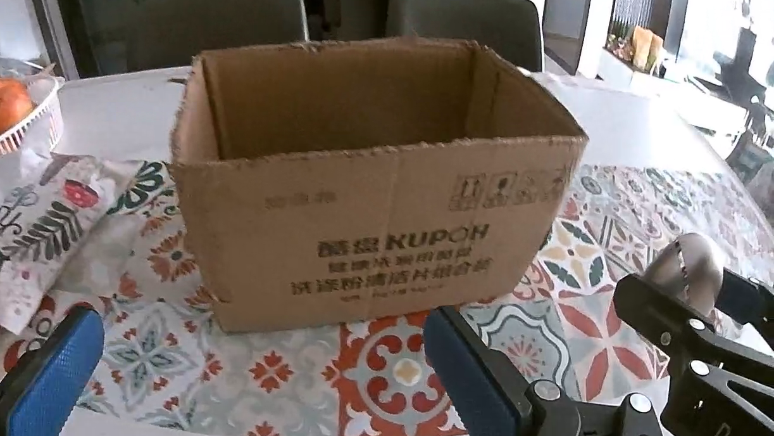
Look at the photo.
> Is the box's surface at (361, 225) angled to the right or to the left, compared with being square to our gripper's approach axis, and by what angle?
2° right
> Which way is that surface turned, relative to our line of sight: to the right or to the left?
Right
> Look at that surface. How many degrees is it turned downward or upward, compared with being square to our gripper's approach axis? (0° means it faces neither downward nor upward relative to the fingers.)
27° down
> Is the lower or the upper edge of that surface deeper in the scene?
Lower
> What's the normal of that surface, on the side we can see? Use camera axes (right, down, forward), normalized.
(0.26, 0.71, -0.66)
